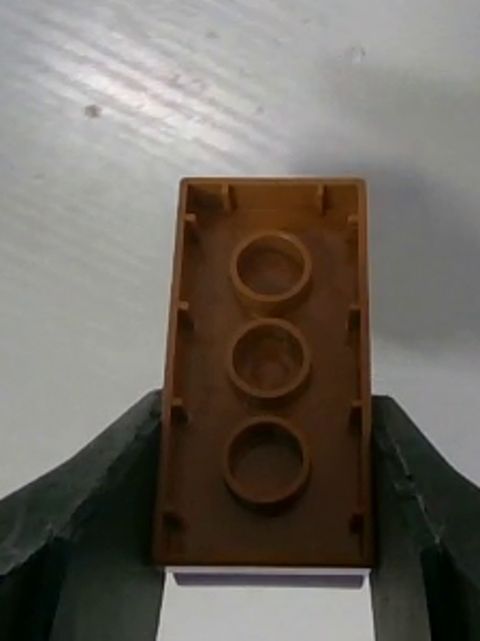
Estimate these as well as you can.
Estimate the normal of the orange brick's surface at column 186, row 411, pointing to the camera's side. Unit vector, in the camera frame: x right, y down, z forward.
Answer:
(-0.08, -0.42, -0.90)
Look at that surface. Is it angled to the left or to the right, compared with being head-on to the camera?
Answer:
left
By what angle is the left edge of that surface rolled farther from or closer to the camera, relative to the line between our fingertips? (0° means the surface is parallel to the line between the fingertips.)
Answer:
0 degrees
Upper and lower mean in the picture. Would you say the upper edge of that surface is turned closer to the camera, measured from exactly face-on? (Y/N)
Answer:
N
